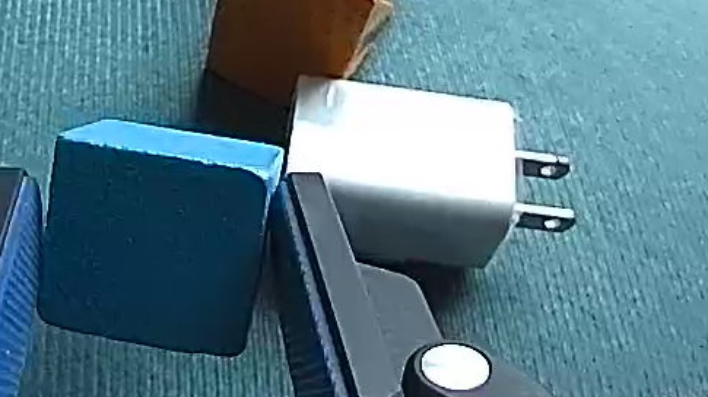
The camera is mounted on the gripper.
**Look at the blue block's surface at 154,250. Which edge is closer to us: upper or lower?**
Upper

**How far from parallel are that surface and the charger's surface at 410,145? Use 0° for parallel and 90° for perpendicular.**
50 degrees

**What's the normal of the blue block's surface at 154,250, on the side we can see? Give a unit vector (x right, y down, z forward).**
[0.05, 0.31, -0.95]

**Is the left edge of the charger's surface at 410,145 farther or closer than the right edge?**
Closer

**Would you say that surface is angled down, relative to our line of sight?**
No

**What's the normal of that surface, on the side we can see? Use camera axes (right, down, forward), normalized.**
[0.18, -0.51, -0.84]

